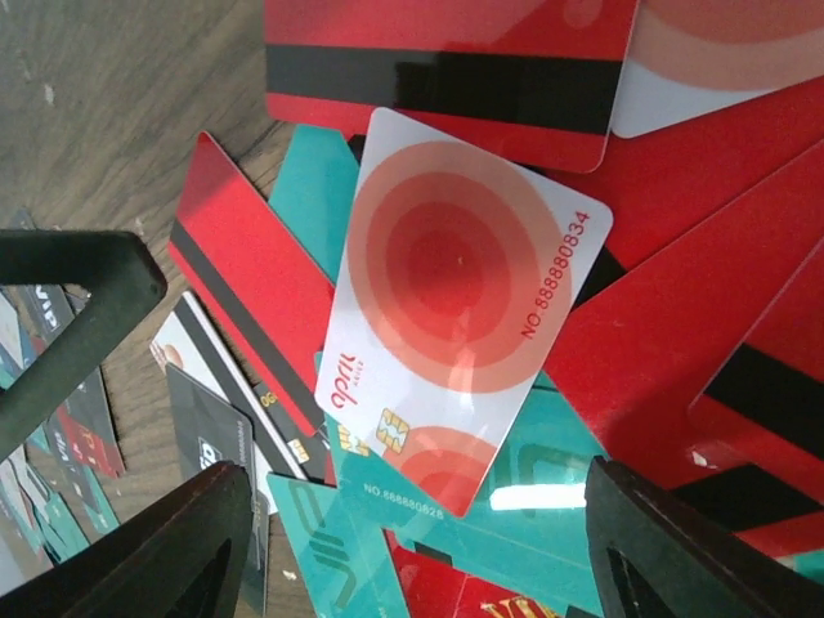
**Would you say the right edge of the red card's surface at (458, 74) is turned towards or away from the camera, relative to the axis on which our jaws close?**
towards

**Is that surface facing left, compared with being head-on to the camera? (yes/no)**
yes

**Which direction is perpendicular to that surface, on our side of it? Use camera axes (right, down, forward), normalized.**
(-0.60, 0.28, -0.75)

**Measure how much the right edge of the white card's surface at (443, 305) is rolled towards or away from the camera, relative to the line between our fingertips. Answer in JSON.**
{"direction": "towards", "degrees": 35}

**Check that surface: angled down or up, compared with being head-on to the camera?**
down

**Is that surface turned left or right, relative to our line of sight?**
left

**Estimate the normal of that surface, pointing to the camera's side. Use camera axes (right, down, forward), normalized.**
(-0.58, 0.30, -0.76)

